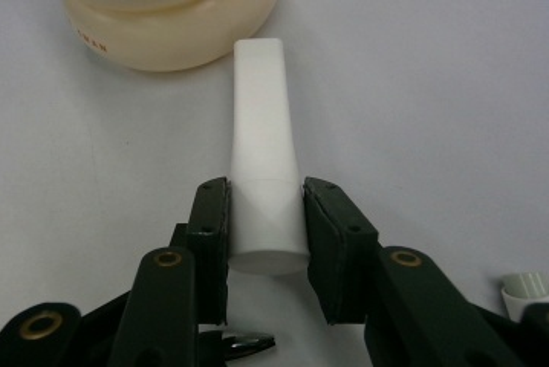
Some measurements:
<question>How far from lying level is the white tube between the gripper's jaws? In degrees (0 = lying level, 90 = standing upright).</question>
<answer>6°</answer>
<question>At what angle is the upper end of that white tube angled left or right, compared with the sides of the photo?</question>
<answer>Left by 3°</answer>
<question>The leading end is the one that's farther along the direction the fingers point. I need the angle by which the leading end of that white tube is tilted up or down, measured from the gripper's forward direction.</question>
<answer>Up by 43°</answer>
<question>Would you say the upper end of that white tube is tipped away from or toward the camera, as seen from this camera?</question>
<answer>Away</answer>
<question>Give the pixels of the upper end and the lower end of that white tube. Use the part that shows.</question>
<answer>x=257, y=38 and x=269, y=274</answer>
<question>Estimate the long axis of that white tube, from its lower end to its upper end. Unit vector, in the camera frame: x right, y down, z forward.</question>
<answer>(-0.06, -0.88, 0.48)</answer>
